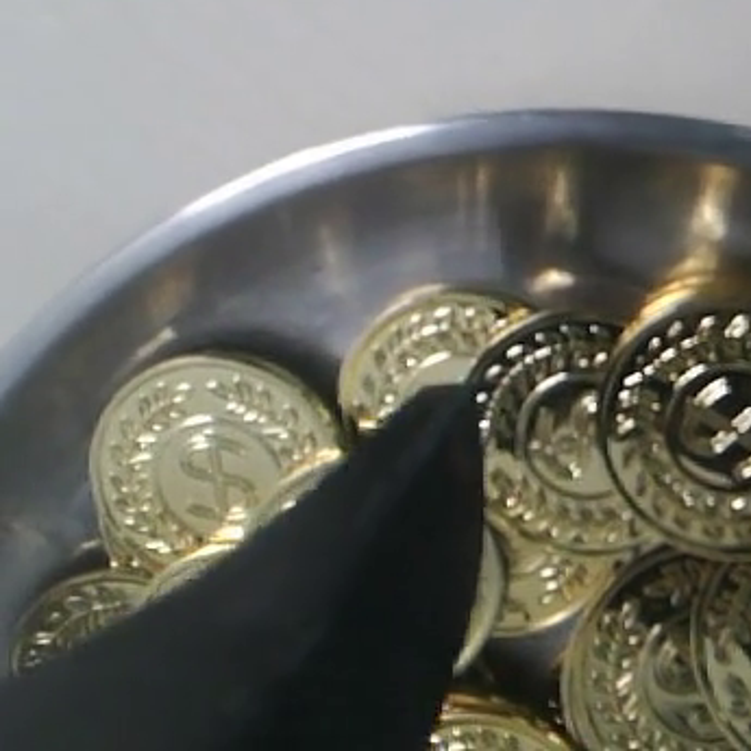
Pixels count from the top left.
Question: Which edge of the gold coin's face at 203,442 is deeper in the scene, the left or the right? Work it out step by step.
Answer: Normal (right, down, forward): (-0.26, 0.34, -0.90)
Result: The left edge.

